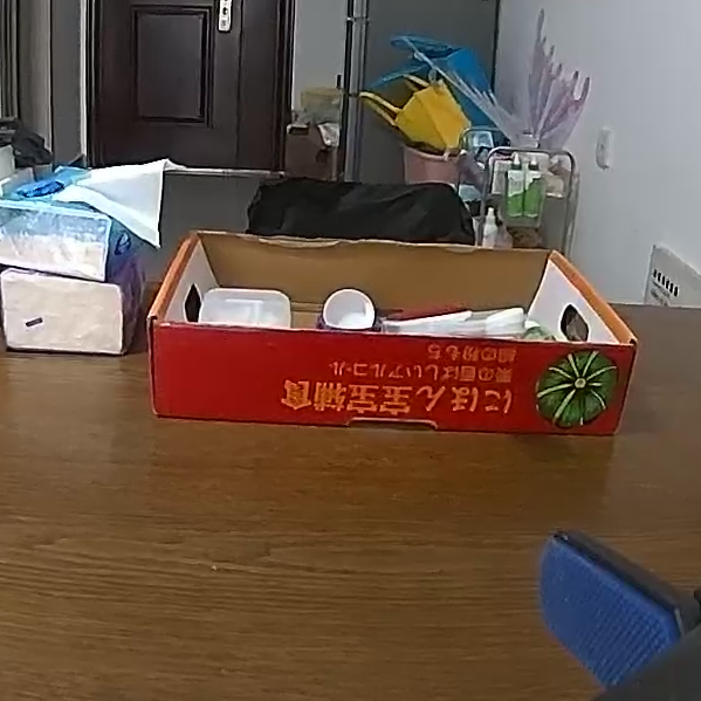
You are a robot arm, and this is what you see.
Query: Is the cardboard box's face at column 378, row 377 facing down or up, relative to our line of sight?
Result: down
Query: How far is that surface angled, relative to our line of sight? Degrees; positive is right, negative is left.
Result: 5
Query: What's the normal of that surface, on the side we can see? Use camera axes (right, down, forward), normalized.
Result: x=0.04, y=0.42, z=-0.91
